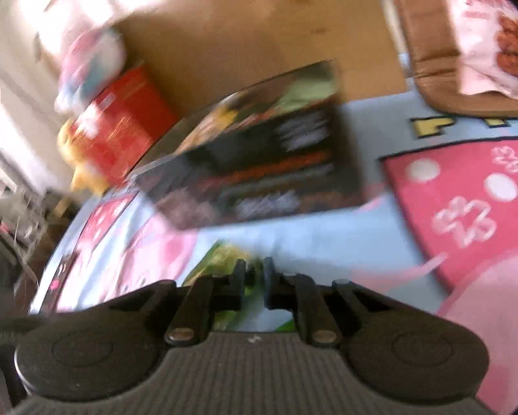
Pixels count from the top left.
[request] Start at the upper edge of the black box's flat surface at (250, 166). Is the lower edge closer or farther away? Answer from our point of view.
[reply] Farther away.
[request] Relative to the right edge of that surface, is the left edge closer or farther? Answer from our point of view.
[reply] Farther.
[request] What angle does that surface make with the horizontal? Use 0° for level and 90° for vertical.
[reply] 83°.
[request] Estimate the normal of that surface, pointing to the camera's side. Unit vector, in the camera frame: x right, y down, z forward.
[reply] [-0.26, 0.63, -0.73]
